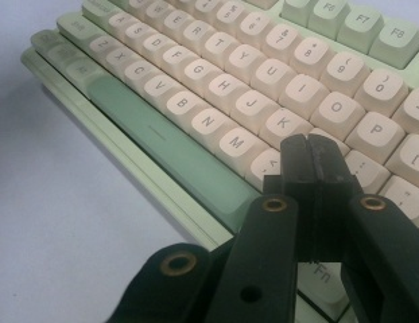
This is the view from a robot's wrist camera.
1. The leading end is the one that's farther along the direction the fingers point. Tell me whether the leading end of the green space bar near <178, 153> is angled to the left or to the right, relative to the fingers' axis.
Left
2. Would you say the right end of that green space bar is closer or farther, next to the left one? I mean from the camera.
Closer
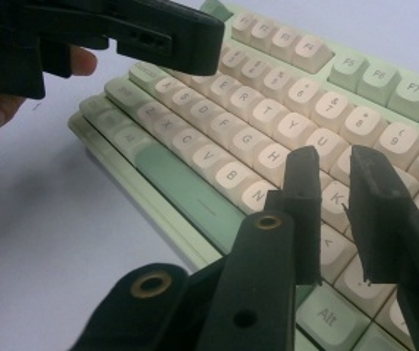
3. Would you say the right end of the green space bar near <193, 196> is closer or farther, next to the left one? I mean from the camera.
Closer
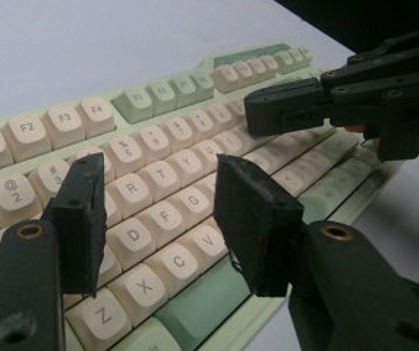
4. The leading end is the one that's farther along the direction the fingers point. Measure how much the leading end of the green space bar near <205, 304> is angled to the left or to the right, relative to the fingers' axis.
49 deg right
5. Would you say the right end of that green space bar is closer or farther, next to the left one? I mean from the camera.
Farther
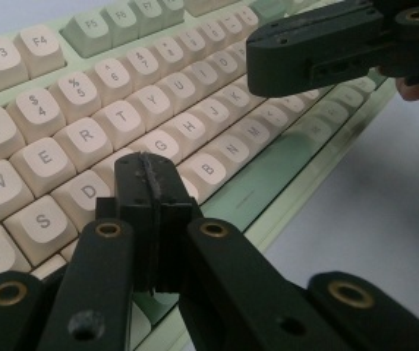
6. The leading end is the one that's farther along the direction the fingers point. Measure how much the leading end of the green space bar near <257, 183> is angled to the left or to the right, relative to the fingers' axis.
49 deg right
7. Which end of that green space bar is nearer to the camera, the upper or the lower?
Lower
